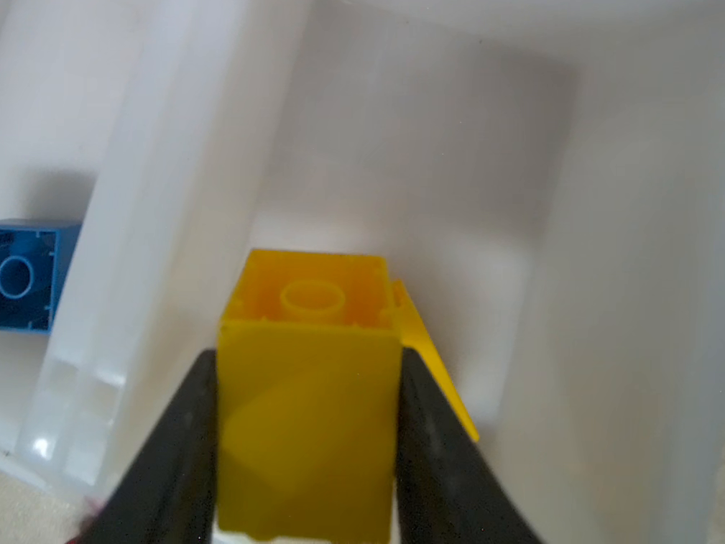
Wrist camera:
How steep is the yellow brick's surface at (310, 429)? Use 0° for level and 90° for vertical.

10 degrees

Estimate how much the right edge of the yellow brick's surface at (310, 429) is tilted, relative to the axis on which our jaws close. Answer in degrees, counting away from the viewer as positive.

-4

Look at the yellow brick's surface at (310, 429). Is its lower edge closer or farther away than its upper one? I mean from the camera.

Farther away

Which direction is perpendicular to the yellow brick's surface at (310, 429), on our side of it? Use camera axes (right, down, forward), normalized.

x=0.04, y=0.33, z=-0.94

